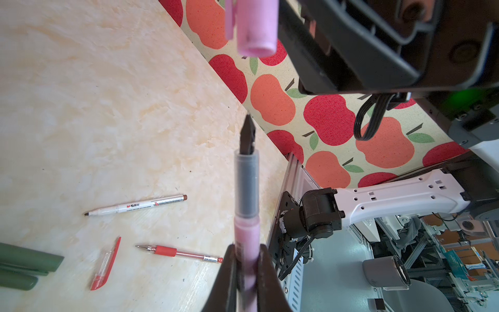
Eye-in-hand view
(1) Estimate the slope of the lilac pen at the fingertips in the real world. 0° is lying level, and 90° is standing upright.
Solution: 37 degrees.
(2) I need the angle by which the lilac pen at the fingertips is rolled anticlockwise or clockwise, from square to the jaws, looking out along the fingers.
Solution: 1 degree anticlockwise.
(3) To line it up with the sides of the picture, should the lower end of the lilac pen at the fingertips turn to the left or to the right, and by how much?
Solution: Turn it 1 degree to the left.
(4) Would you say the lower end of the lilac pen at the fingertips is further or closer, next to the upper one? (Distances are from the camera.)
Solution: Further.
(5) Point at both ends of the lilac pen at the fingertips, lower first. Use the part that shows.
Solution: [248, 311] and [246, 114]
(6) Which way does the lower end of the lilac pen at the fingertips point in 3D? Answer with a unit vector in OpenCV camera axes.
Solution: x=0.01, y=0.97, z=0.26
